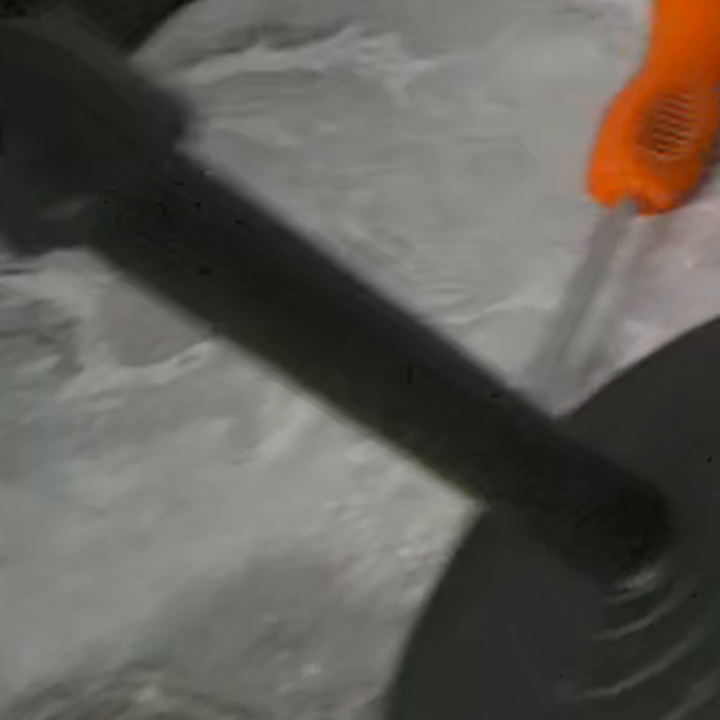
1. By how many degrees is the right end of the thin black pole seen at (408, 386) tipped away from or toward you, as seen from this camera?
away by 34 degrees
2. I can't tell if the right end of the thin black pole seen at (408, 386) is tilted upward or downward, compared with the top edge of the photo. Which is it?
down
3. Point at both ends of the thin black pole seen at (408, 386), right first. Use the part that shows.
(654, 558) and (129, 191)
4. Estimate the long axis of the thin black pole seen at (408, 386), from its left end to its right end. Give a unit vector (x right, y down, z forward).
[0.65, 0.56, 0.52]
